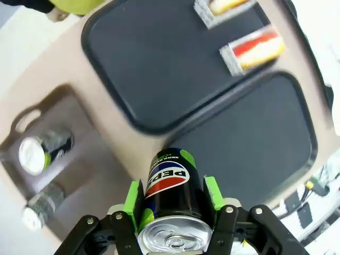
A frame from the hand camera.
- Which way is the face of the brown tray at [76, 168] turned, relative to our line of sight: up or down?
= Down
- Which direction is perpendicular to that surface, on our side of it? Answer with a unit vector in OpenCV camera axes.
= [0.05, 0.20, -0.98]
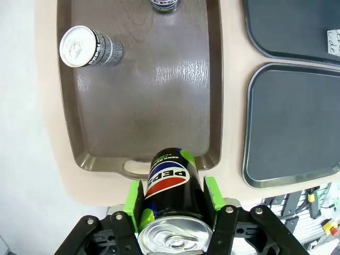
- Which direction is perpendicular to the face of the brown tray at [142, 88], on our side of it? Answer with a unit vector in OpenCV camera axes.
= [-0.03, 0.32, -0.95]
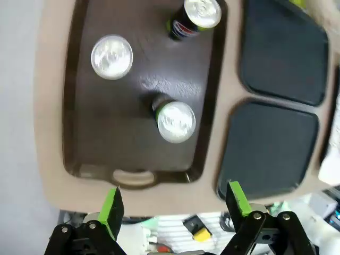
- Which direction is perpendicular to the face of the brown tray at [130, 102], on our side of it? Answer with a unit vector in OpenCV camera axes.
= [0.20, 0.27, -0.94]
